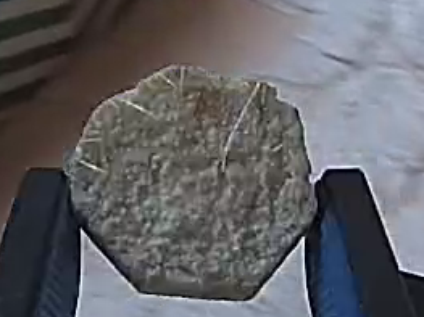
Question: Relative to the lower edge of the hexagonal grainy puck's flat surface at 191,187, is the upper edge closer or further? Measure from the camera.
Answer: Further.

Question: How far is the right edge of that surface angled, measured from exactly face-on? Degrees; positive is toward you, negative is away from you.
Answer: 5

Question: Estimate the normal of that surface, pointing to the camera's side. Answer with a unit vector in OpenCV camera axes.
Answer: x=-0.07, y=-0.17, z=-0.98

